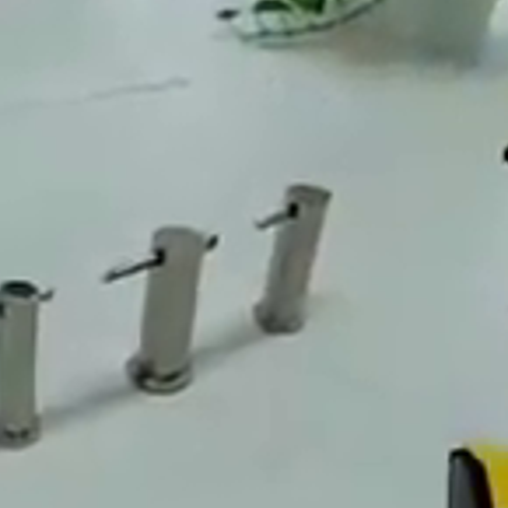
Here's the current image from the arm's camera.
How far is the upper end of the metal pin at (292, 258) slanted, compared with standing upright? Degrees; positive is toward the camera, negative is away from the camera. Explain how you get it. Ends: upper (308, 184); lower (274, 332)
Axis, lower to upper (right, down, forward): x=0.17, y=-0.88, z=-0.45
Up: x=0.16, y=-0.86, z=-0.49
Result: -2
